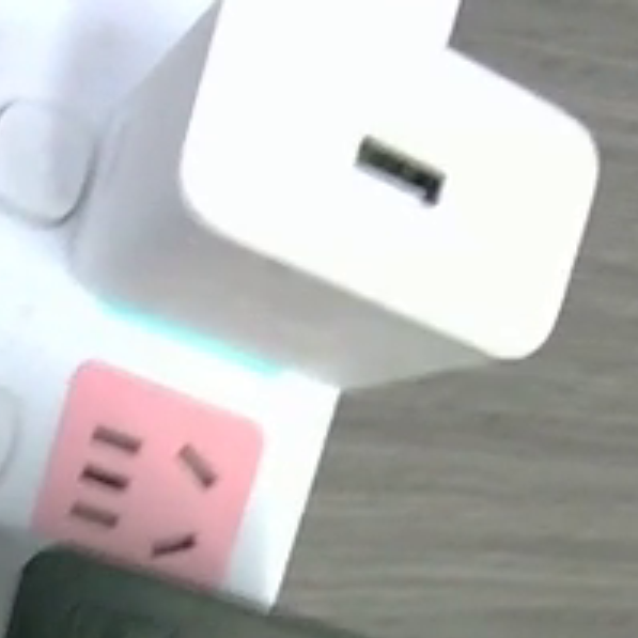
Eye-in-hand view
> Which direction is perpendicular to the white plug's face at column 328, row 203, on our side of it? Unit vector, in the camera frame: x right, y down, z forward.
(0.39, -0.12, -0.91)
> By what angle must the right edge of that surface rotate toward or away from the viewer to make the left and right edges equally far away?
turn it 24° toward the viewer
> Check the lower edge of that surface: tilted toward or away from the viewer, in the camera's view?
toward the viewer
